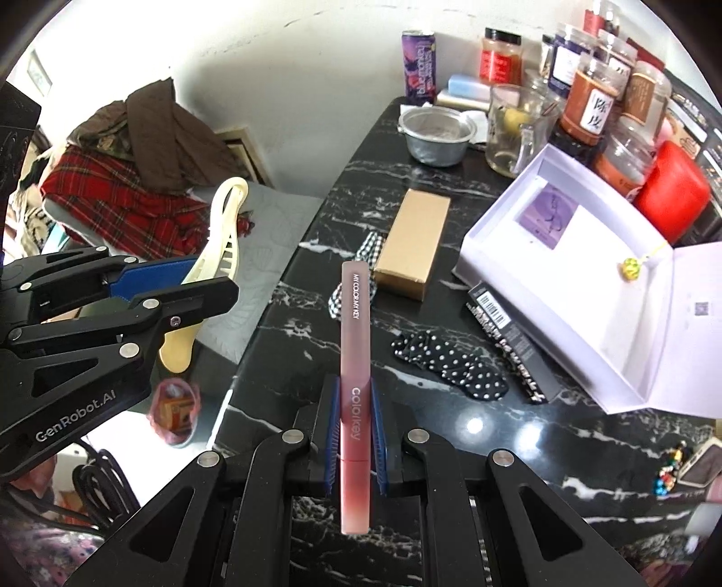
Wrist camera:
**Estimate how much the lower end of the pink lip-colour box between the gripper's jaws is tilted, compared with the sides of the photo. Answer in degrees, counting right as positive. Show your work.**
Ends: lower <354, 534>; upper <356, 260>
Result: 0

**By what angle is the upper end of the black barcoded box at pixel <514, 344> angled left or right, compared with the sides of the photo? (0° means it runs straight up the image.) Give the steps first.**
Ends: upper <470, 290>; lower <553, 399>
Result: 37° left

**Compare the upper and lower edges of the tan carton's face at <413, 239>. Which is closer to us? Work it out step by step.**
Normal (right, down, forward): x=-0.16, y=-0.43, z=-0.89
Result: lower

